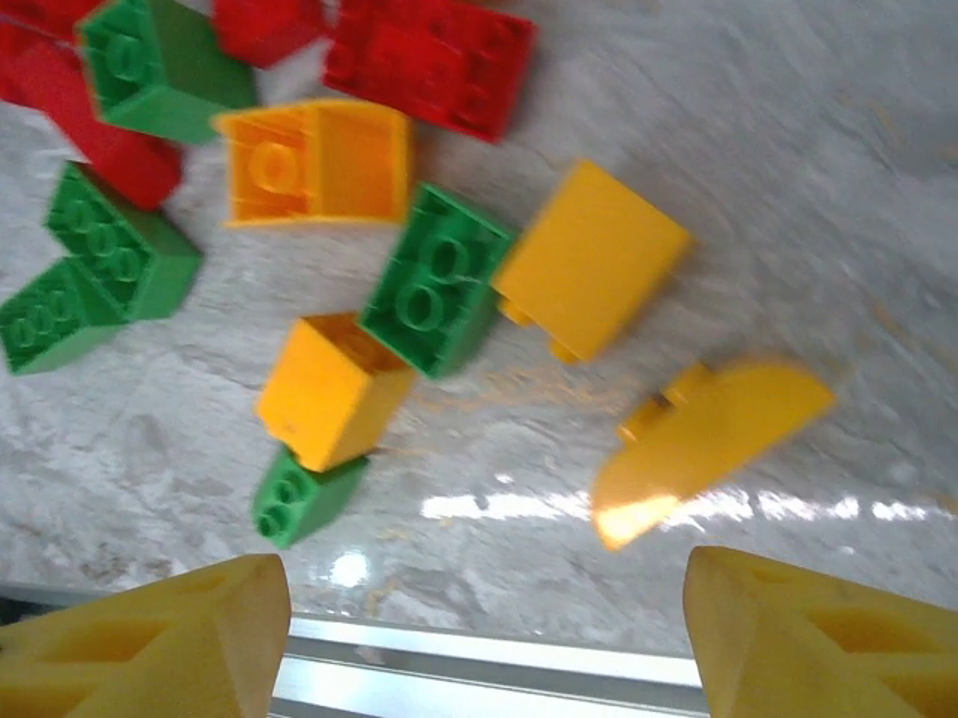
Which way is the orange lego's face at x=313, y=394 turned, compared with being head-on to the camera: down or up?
Down

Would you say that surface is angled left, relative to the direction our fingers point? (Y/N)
Y

